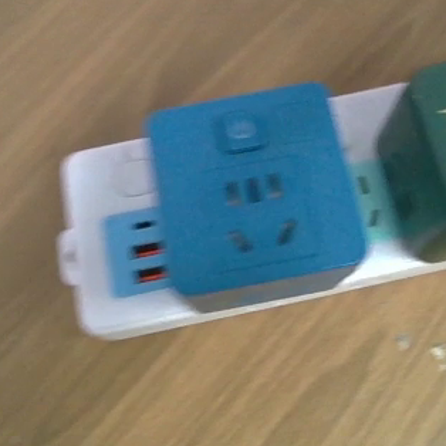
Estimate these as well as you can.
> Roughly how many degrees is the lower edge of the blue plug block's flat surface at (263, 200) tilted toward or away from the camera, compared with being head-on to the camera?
16° toward
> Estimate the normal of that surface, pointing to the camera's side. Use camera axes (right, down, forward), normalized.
x=-0.05, y=-0.23, z=-0.97
